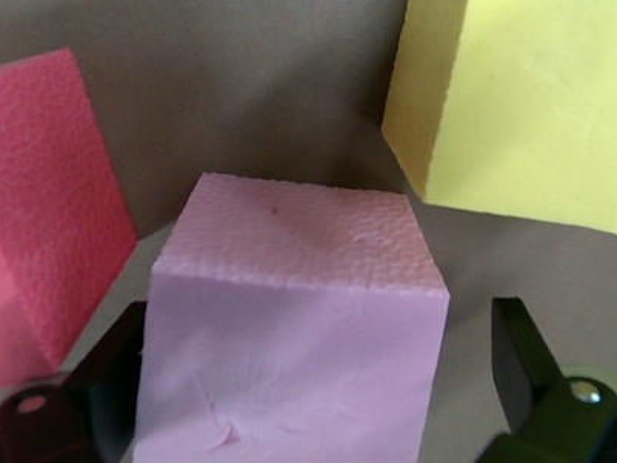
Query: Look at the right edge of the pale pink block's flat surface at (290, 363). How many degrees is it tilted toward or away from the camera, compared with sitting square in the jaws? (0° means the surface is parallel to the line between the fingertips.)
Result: away by 5°
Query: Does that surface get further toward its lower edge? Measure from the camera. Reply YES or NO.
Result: YES
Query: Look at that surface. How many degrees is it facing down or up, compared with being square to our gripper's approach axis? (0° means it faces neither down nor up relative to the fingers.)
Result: down by 3°
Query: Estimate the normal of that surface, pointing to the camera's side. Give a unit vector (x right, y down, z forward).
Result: x=0.00, y=0.39, z=-0.92
